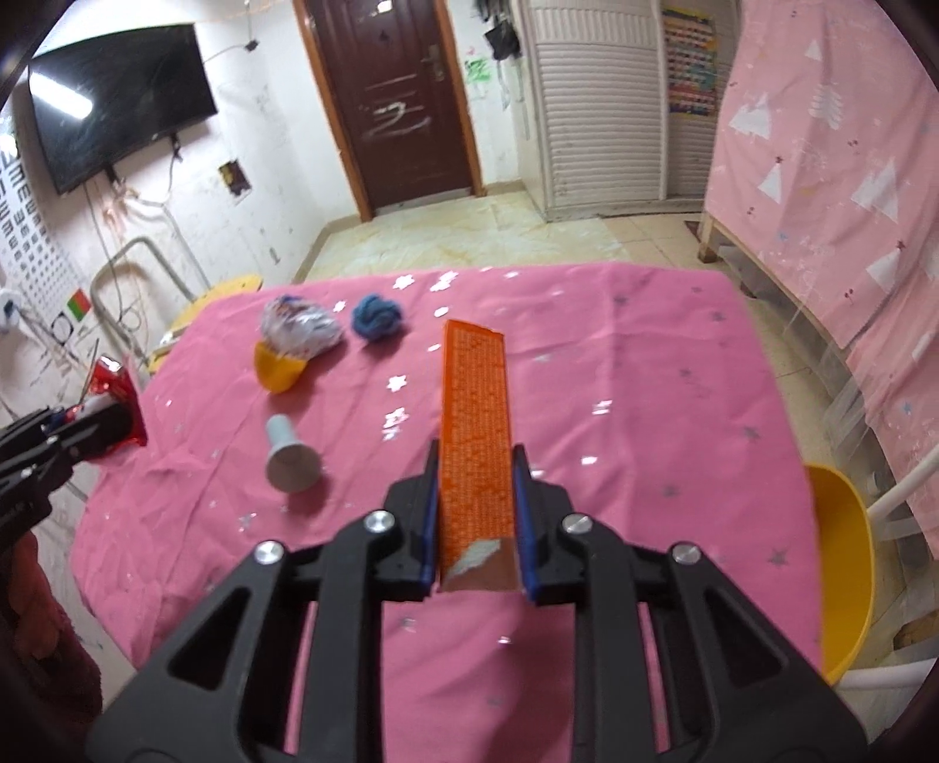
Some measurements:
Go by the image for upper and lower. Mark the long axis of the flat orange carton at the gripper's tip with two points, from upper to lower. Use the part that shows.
(472, 319) and (479, 592)
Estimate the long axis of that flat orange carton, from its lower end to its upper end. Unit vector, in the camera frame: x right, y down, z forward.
x=-0.02, y=-0.88, z=0.48
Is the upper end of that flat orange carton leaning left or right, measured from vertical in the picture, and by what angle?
left by 1°
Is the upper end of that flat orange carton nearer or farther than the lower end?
farther
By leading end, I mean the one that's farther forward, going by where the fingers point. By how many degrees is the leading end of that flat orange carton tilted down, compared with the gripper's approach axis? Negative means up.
-45
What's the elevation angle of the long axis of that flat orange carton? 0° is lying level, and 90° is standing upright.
12°
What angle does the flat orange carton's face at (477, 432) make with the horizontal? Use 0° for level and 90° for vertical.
26°
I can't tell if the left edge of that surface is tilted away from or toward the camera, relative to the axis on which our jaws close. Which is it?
toward the camera
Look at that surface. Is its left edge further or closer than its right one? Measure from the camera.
closer
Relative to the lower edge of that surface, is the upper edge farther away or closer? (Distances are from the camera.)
farther away
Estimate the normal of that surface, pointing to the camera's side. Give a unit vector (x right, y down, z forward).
x=0.23, y=-0.49, z=-0.84
